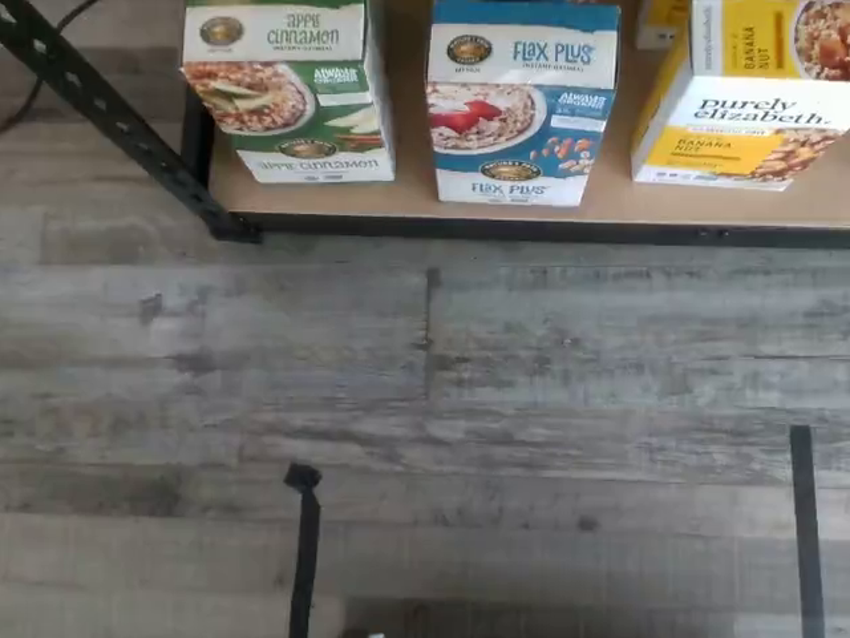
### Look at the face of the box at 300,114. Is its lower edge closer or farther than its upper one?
farther

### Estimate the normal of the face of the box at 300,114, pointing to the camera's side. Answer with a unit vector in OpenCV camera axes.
x=0.00, y=0.97, z=-0.23

